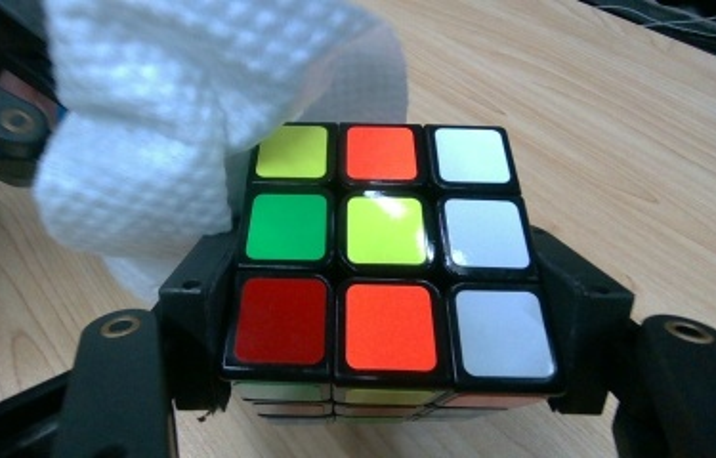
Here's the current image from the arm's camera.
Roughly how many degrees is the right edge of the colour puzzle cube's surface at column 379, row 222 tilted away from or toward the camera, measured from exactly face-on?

6 degrees away from the camera.

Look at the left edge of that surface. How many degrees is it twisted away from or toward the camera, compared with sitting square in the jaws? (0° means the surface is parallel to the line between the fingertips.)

1 degree away from the camera.

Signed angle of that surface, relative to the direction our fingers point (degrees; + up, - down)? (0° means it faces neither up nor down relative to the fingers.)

45

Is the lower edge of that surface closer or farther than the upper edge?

Closer.

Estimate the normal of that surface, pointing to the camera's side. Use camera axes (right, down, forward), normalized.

(0.05, -0.47, -0.88)

